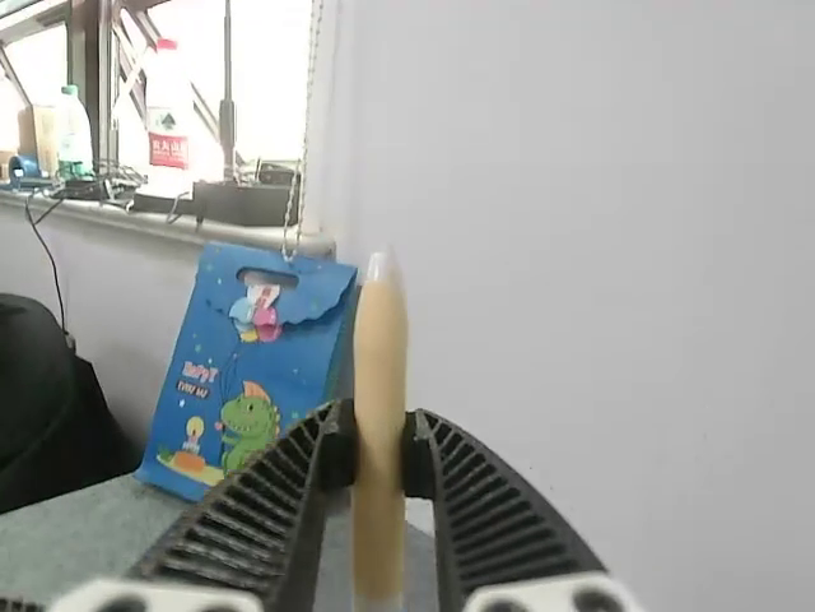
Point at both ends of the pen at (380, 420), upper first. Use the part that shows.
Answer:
(382, 252) and (377, 610)
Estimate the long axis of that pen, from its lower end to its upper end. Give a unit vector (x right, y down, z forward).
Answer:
[0.02, -0.99, -0.12]
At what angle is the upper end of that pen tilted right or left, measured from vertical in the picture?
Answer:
right by 1 degree
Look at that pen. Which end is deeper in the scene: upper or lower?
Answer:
the lower end
